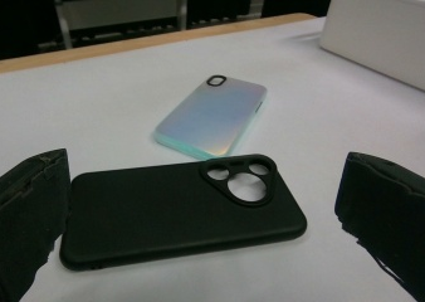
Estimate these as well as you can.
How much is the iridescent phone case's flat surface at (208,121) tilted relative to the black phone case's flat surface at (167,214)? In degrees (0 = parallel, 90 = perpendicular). 2°
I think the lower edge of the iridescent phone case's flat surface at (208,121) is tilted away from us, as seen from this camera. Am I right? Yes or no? No
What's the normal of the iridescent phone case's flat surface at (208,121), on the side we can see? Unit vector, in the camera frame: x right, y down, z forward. (0.14, -0.71, -0.69)
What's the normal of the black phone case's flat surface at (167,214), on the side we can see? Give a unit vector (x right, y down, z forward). (0.11, -0.74, -0.67)
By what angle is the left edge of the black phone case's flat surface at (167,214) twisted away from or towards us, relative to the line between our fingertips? 2° towards
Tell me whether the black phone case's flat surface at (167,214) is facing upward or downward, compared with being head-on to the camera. Up
